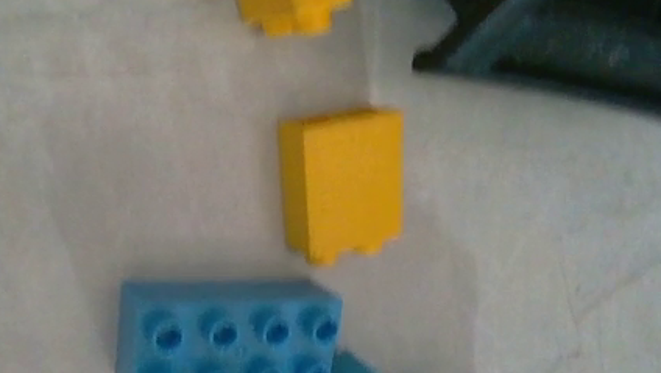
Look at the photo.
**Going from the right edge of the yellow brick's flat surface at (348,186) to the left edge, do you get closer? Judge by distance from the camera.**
Yes

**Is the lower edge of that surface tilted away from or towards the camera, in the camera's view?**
Away

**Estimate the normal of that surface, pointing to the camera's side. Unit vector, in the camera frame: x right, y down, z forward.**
[0.50, 0.20, -0.84]

